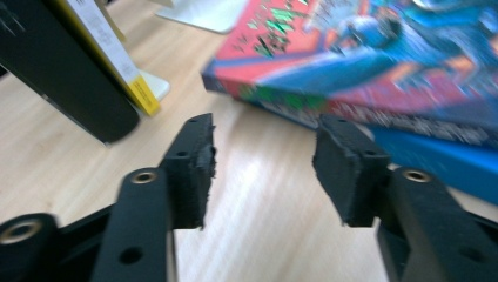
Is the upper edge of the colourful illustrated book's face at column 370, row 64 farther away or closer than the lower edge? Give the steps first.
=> Normal (right, down, forward): (-0.19, -0.55, -0.82)
Result: farther away
